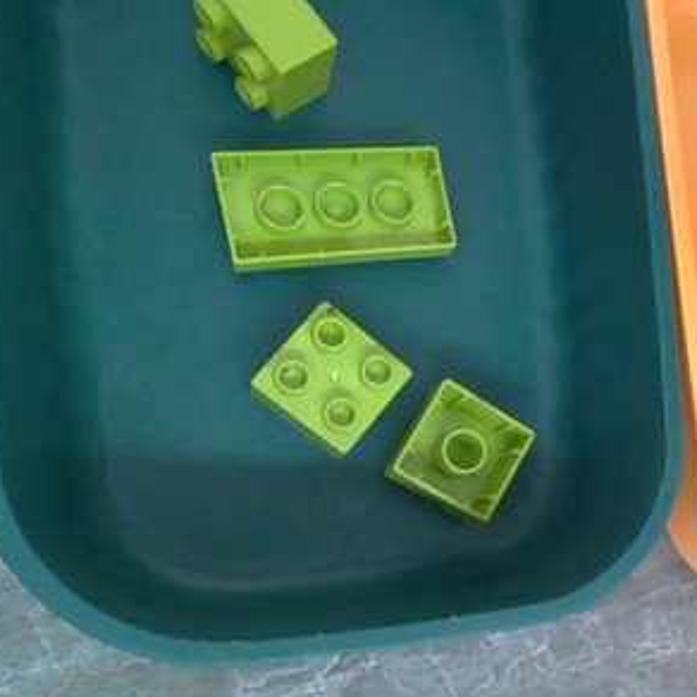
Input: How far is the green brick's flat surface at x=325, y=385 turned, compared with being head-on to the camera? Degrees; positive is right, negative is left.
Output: 6
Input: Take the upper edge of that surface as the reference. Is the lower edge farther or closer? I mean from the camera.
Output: closer
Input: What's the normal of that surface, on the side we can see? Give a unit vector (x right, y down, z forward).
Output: x=0.13, y=-0.20, z=-0.97
